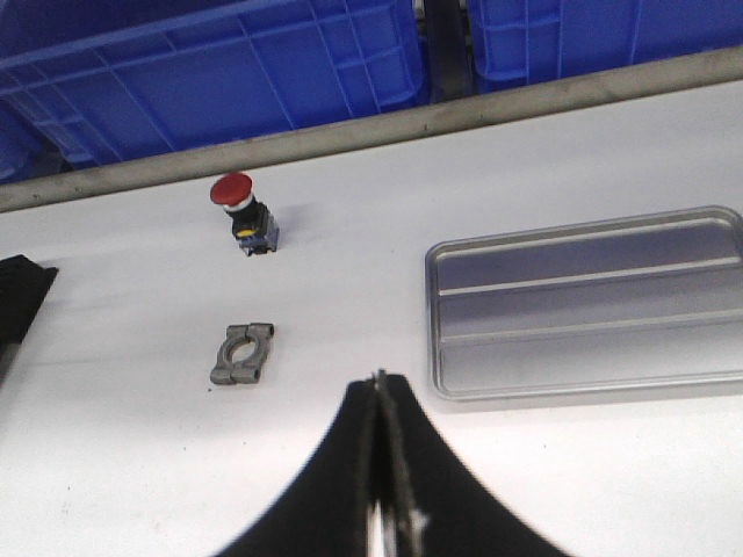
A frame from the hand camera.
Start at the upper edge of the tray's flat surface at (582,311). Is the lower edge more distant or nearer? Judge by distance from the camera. nearer
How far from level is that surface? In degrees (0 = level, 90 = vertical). 0°
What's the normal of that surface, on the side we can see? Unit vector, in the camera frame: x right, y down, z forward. (-0.25, -0.61, -0.75)
